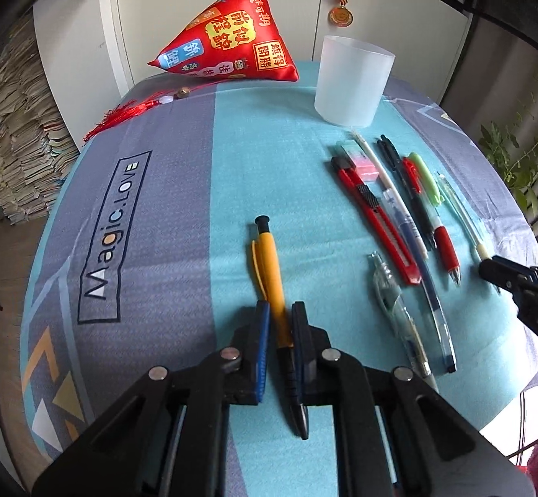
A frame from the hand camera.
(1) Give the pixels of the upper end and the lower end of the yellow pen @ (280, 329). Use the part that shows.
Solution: (258, 216) and (304, 439)
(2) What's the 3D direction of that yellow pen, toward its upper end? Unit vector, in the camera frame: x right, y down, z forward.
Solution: x=-0.17, y=-0.87, z=0.46
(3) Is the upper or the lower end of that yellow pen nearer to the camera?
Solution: Lower.
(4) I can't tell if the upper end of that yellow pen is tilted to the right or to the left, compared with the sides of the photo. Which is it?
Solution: Left.
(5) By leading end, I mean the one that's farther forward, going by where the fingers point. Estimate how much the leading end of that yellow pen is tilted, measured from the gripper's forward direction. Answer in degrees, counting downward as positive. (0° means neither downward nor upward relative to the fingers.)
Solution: -48
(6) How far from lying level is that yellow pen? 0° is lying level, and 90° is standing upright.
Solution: 1°.
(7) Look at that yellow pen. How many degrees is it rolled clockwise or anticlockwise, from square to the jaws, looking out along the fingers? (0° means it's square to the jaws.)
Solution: 15° anticlockwise.
